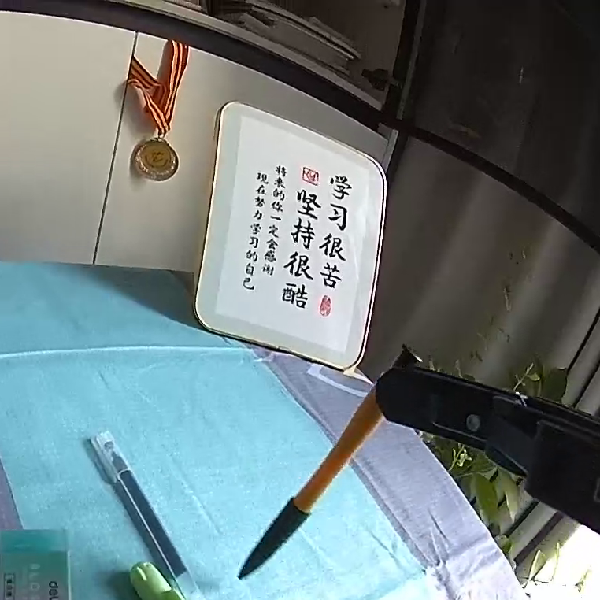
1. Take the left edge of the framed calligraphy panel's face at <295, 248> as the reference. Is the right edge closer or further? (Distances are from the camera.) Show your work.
Normal (right, down, forward): x=0.48, y=0.00, z=-0.88
Result: further
